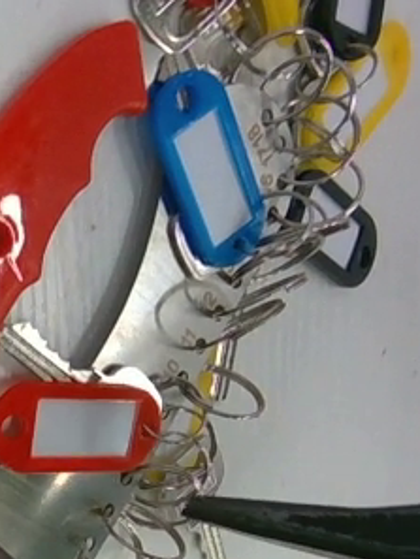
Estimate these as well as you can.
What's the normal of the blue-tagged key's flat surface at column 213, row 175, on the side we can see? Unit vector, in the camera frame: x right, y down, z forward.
x=0.75, y=0.07, z=-0.66
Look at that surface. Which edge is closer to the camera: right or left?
the left edge
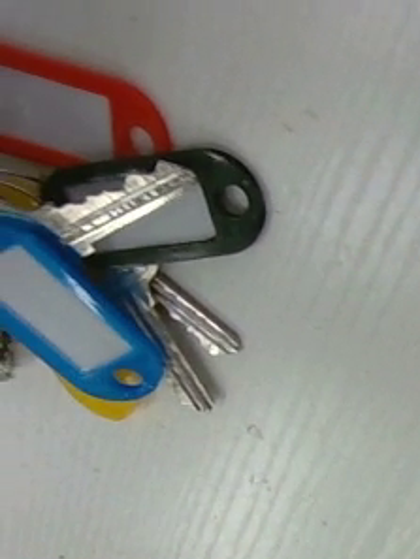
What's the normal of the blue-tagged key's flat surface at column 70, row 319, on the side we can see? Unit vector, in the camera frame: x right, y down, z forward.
x=-0.19, y=0.49, z=-0.85
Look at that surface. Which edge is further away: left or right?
the left edge
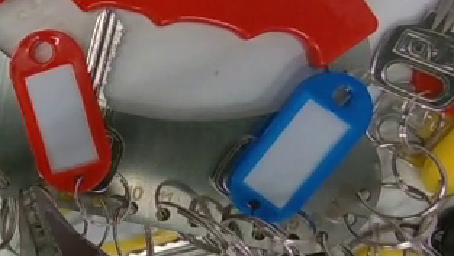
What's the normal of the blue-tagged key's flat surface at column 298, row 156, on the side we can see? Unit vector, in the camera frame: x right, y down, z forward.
x=0.28, y=0.18, z=-0.94
